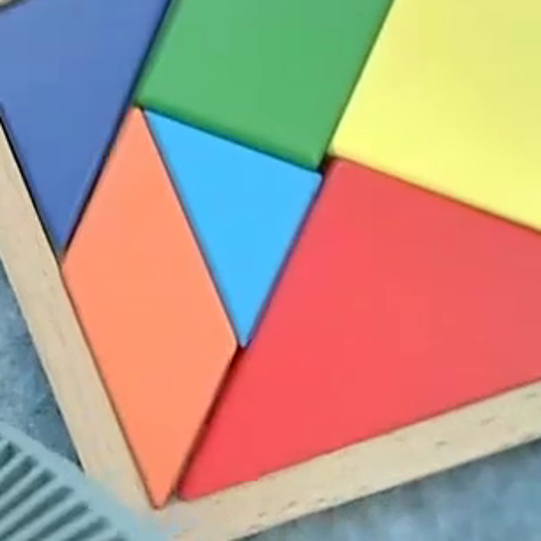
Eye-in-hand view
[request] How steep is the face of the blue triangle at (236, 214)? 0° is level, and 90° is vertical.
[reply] 1°.
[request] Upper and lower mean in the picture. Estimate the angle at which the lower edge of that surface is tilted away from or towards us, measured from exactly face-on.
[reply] 7° towards us.
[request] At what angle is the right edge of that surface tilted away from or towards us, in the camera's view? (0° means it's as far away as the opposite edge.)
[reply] 6° away from us.
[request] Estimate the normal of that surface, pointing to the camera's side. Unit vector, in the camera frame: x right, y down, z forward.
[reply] (0.14, -0.05, -0.99)
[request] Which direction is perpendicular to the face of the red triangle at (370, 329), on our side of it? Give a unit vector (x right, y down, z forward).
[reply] (0.17, -0.04, -0.98)
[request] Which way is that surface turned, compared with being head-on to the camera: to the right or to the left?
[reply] To the right.
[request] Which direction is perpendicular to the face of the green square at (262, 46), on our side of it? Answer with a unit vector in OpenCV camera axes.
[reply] (0.14, -0.03, -0.99)
